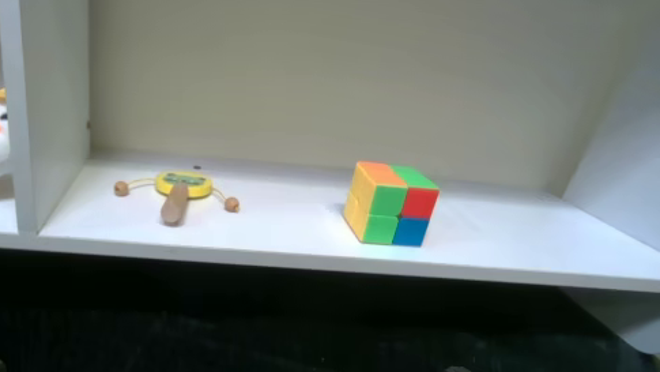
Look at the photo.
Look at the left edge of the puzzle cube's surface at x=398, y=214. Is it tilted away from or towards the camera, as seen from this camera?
Towards the camera

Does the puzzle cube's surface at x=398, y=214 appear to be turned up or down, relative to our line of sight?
Down

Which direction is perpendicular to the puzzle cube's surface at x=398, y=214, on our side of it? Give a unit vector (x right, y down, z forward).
[0.22, 0.40, -0.89]

